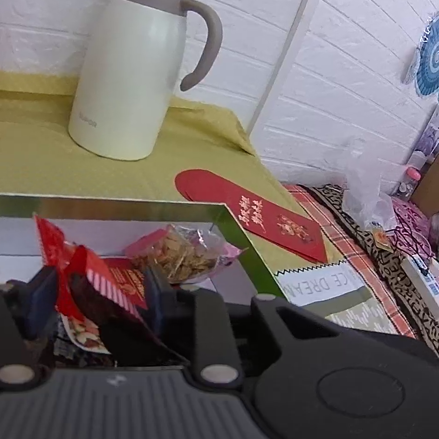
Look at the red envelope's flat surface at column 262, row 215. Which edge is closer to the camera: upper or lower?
Lower
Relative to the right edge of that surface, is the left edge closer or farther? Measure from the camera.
Closer
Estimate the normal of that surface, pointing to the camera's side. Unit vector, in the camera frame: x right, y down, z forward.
x=0.41, y=-0.73, z=-0.55
